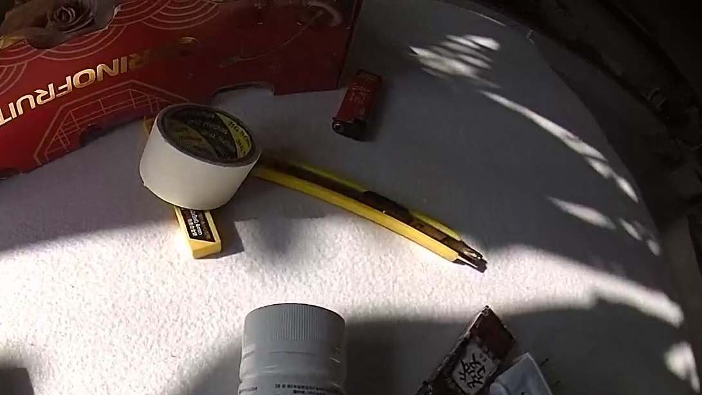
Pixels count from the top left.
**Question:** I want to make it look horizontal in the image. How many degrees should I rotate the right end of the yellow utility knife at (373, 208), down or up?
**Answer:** Turn it 24 degrees up

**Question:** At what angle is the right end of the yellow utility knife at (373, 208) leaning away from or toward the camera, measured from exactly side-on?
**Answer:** 7 degrees away from the camera

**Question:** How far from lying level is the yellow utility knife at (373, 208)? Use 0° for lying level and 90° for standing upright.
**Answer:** 1 degree

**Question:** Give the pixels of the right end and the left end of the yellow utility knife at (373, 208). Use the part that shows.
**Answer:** (485, 269) and (254, 164)

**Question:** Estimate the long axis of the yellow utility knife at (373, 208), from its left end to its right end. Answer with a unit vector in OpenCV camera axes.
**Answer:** x=0.93, y=0.37, z=0.05

